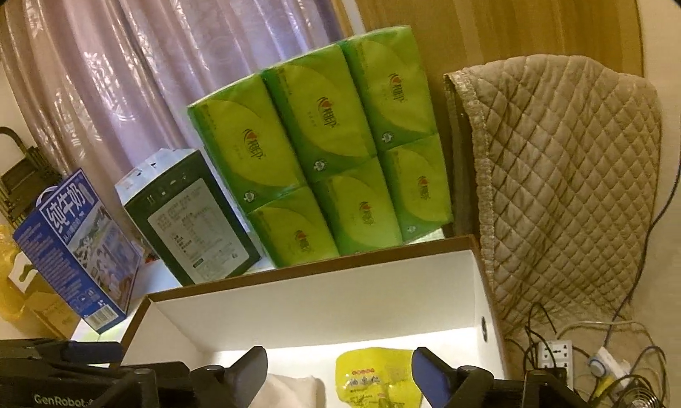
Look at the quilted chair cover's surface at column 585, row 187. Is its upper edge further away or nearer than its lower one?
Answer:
nearer
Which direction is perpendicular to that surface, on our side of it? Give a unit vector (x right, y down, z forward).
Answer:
[-0.03, 0.39, -0.92]
